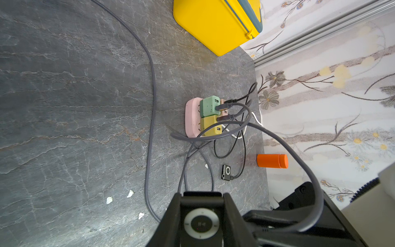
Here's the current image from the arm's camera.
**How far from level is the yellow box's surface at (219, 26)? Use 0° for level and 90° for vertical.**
87 deg

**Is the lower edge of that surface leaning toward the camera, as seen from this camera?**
No

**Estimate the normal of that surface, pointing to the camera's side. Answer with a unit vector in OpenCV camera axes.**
[-0.04, 0.98, -0.17]

